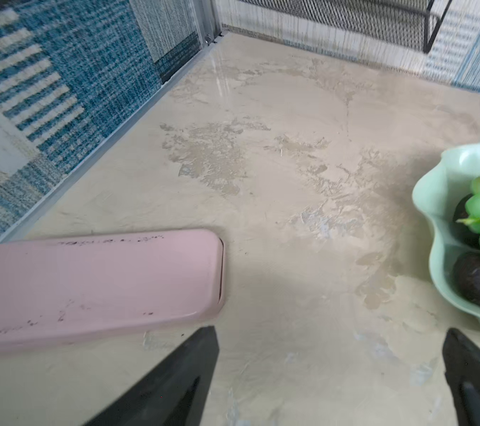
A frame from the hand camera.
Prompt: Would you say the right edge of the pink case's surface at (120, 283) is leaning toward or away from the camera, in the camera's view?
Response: Toward

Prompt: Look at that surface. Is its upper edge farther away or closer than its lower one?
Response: Farther away

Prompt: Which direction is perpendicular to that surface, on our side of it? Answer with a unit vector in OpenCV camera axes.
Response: [-0.14, -0.53, -0.84]

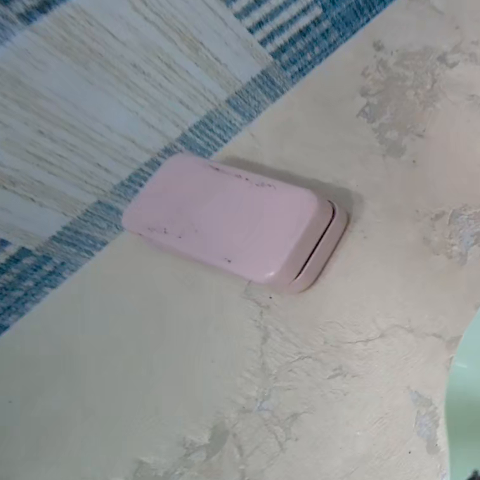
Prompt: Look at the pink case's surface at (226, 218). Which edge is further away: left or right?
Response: Left

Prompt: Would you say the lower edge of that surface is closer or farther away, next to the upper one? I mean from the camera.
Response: Closer

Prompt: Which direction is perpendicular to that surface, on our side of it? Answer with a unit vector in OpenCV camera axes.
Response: [-0.69, -0.43, -0.59]

